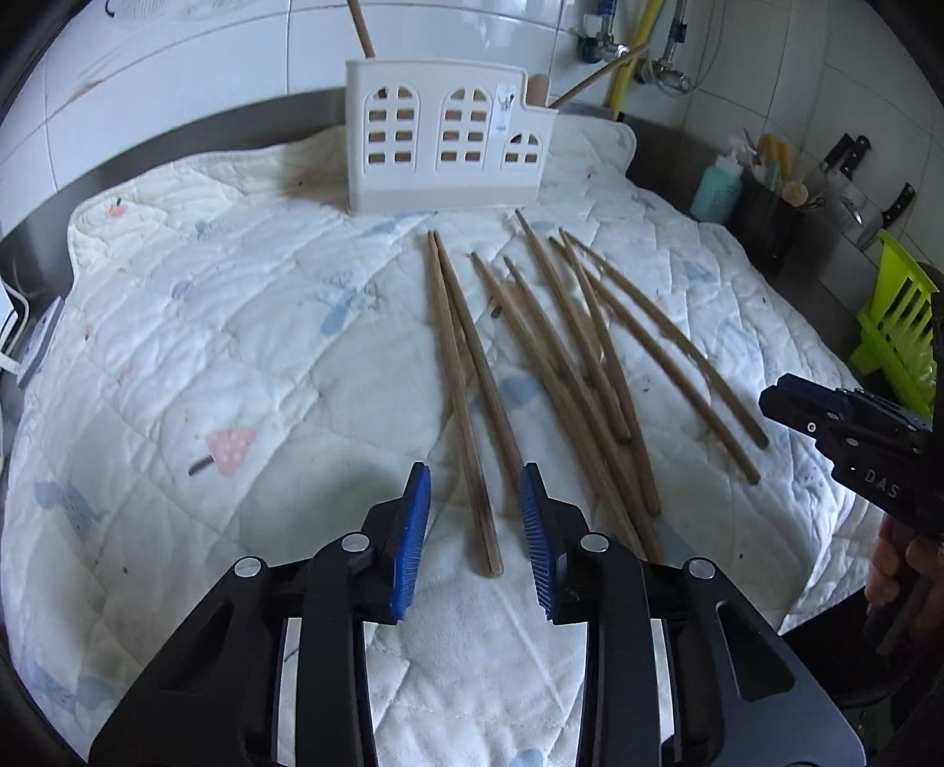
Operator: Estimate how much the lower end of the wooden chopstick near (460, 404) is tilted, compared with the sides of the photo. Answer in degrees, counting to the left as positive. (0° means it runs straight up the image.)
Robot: -11
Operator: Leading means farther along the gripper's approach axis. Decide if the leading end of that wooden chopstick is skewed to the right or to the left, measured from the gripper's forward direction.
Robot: left
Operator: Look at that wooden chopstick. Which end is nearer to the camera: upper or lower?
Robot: lower
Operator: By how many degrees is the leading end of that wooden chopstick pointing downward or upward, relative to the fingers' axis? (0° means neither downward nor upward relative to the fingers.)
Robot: up by 37 deg
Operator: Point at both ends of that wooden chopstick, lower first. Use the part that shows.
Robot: (495, 575) and (429, 232)
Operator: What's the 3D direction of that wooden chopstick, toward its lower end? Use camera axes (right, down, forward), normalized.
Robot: x=0.17, y=0.78, z=-0.60
